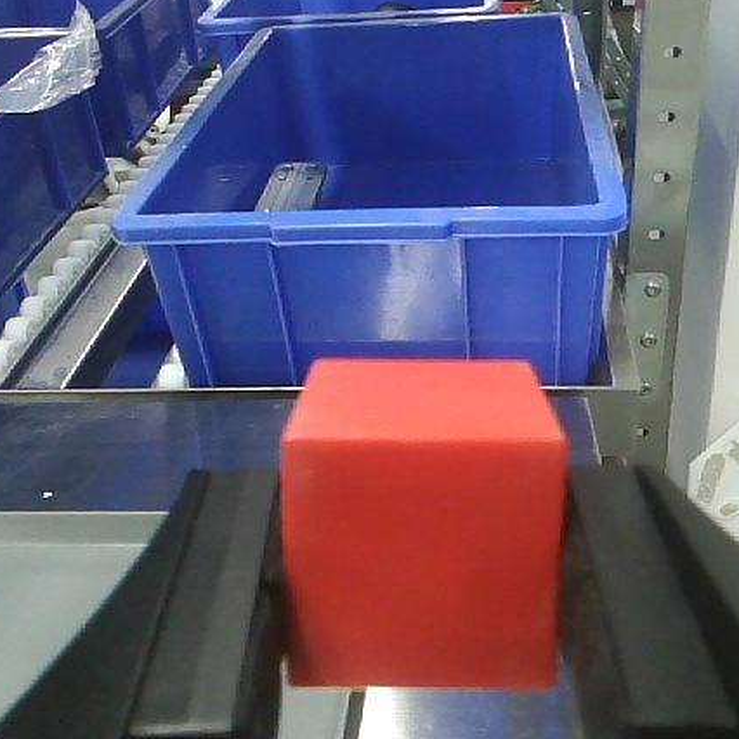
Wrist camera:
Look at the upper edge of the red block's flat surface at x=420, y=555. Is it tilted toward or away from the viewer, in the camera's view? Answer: toward
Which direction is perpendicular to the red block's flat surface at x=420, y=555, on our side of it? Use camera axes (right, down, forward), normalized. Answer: x=0.04, y=0.49, z=-0.87
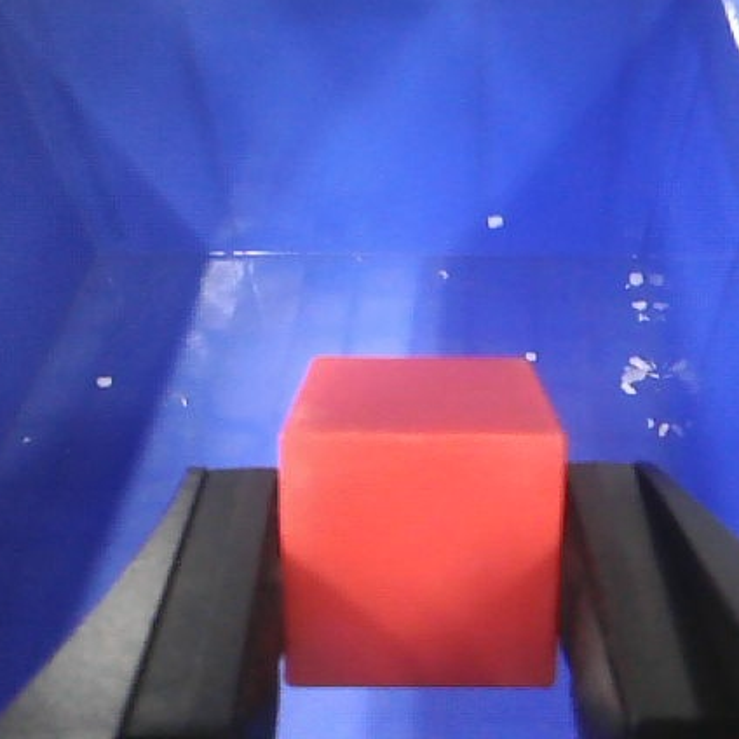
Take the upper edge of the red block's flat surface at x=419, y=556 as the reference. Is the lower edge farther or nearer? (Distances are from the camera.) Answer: farther
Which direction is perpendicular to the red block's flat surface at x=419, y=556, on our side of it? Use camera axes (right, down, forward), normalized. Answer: x=-0.05, y=0.30, z=-0.95
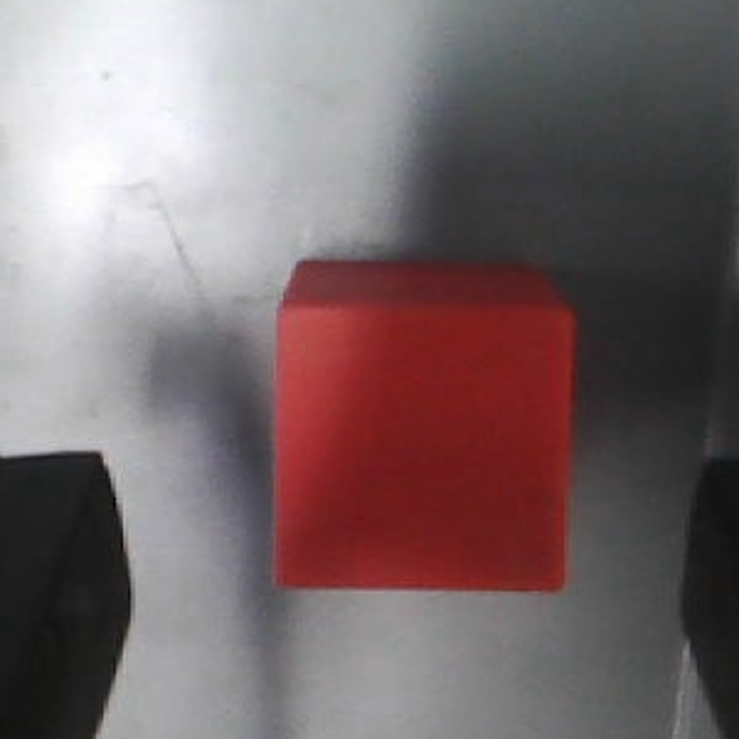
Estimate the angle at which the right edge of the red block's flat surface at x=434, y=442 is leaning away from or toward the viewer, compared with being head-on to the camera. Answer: 0°
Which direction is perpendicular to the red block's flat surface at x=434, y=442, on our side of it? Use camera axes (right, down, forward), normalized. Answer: x=-0.06, y=0.20, z=-0.98
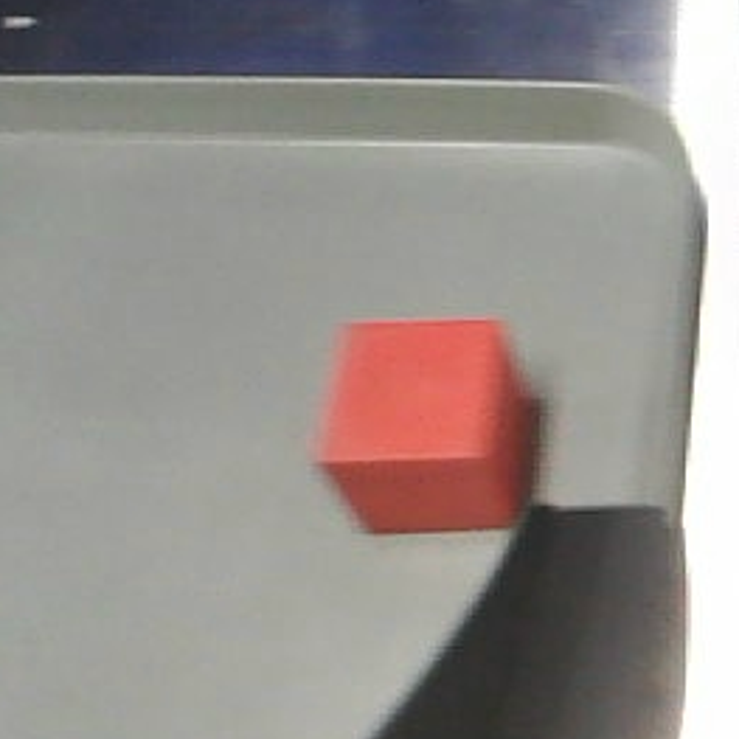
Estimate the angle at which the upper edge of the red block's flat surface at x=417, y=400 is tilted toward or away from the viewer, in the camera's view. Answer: 31° away
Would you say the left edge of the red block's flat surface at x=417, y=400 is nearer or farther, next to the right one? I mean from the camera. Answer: farther
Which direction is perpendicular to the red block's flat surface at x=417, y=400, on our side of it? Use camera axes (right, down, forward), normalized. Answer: x=-0.21, y=-0.52, z=-0.83
